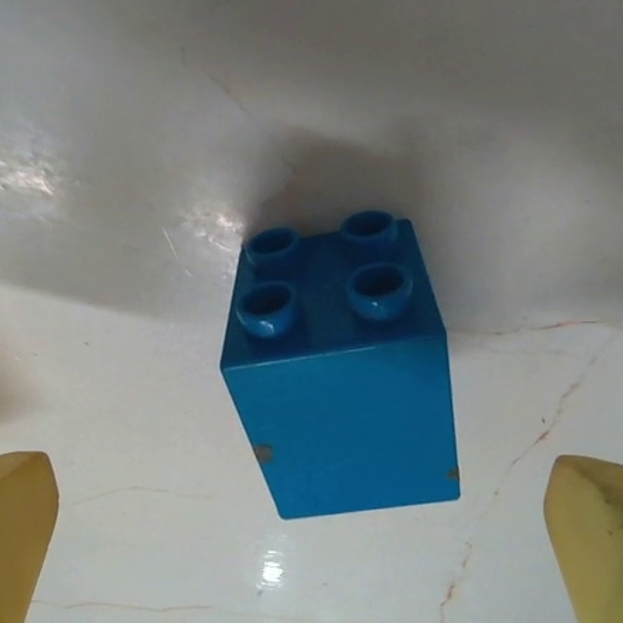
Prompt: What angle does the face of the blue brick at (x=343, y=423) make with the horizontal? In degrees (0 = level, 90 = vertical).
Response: 1 degree.

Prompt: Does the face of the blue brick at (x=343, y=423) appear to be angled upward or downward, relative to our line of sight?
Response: Down.

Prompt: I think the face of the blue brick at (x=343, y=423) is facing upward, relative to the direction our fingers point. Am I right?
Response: No.

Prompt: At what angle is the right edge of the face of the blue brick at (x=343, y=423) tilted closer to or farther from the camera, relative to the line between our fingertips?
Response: 0 degrees.

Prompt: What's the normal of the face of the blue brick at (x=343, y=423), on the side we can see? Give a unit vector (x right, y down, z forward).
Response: (0.01, 0.63, -0.78)

